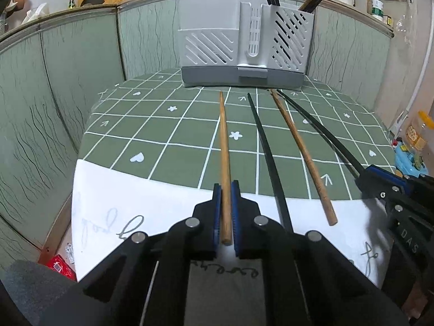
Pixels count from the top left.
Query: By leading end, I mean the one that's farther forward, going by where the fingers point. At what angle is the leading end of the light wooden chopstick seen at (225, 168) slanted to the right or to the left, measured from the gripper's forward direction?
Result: 1 deg to the left
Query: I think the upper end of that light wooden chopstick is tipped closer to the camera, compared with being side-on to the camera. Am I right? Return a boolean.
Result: false
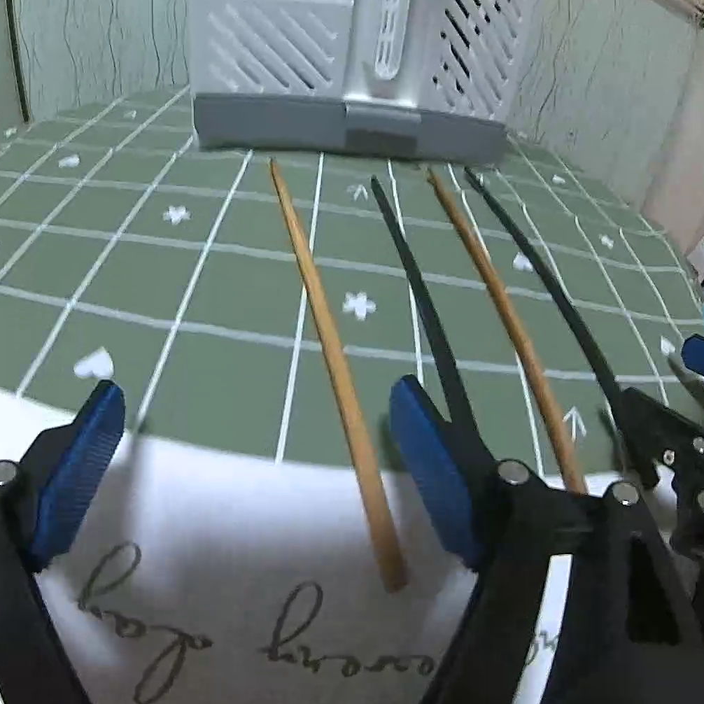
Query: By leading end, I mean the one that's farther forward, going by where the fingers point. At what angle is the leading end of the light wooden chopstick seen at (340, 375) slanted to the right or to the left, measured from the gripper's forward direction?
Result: 7 deg to the left
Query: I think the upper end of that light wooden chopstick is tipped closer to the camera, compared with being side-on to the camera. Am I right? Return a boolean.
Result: false
